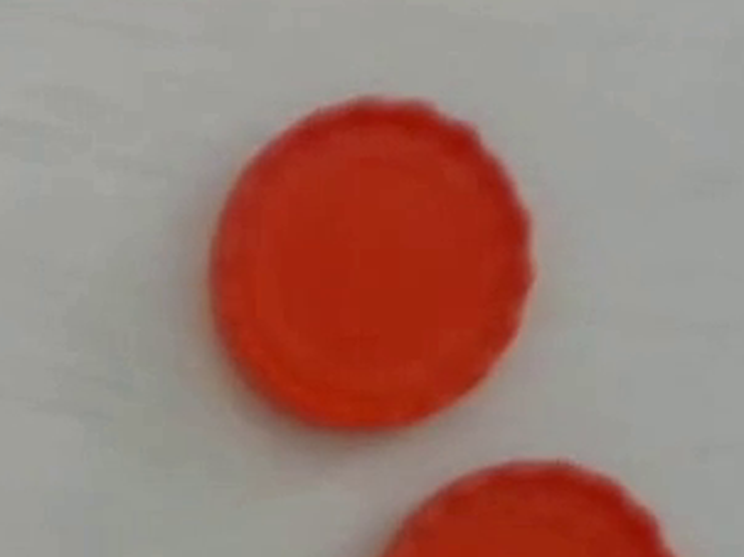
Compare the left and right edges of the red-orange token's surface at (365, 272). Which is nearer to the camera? The left edge
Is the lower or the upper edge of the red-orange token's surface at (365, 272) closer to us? The lower edge
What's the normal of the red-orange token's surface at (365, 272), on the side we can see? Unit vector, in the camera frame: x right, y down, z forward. (0.23, -0.14, -0.96)
